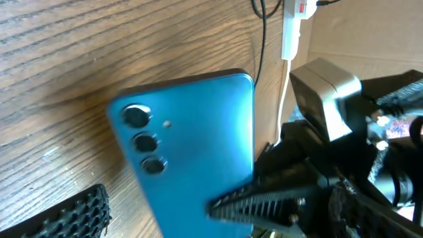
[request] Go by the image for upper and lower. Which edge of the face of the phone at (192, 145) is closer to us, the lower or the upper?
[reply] Upper.
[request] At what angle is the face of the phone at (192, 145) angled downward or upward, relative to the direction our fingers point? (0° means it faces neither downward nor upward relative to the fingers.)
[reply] 5° down.
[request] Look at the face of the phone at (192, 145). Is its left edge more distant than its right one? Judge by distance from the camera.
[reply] No.
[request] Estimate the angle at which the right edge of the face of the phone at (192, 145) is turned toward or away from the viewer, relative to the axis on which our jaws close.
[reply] 14° away.
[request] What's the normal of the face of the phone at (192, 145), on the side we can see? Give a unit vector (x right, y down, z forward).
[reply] (0.23, 0.50, -0.83)
